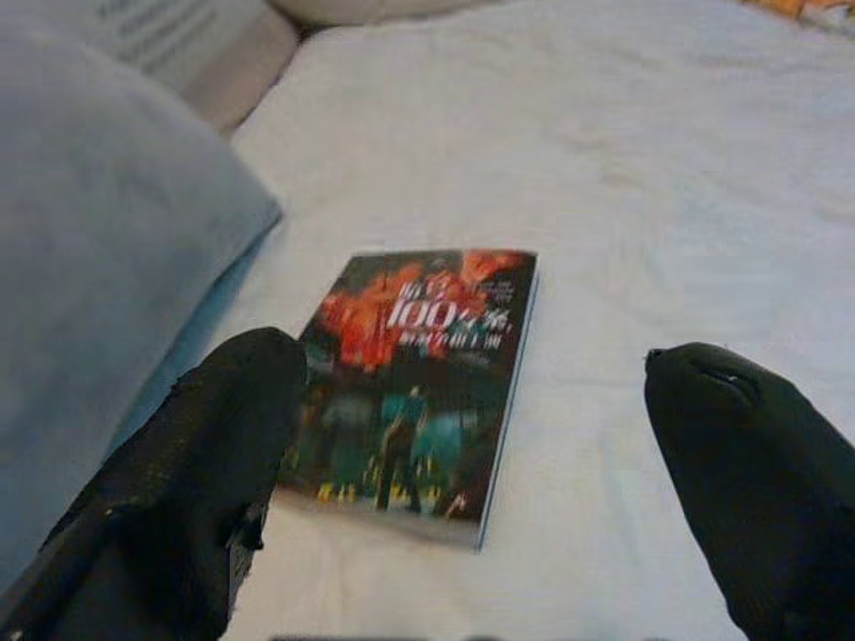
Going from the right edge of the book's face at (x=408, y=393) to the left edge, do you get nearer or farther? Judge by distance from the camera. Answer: Farther.
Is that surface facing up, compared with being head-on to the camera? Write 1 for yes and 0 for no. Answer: 1
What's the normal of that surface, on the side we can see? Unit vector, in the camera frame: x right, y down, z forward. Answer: x=-0.19, y=-0.72, z=-0.67
